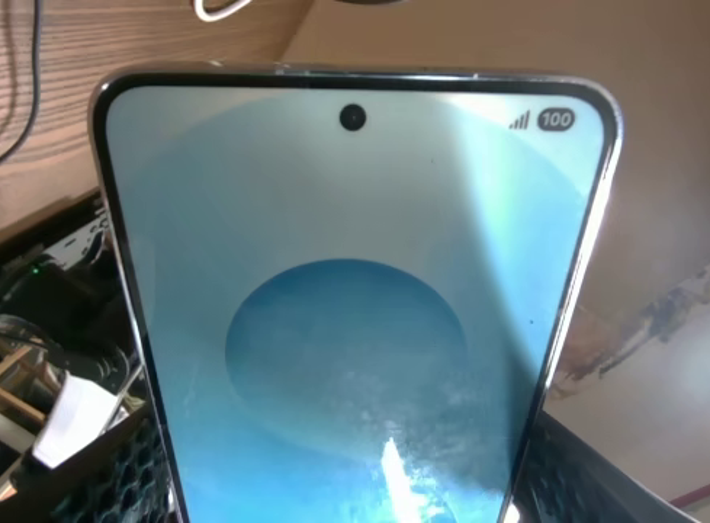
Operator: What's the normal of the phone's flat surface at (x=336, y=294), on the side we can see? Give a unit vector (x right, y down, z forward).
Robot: x=0.00, y=0.43, z=-0.90
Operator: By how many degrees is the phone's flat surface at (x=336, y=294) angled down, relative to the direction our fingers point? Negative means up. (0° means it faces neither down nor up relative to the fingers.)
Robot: -1
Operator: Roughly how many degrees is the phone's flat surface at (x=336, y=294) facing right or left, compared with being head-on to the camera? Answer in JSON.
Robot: {"direction": "left", "degrees": 2}
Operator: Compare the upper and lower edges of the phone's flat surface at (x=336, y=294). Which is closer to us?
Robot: The upper edge
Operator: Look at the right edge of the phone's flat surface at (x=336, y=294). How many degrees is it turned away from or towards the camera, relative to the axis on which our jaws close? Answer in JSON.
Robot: {"direction": "towards", "degrees": 1}
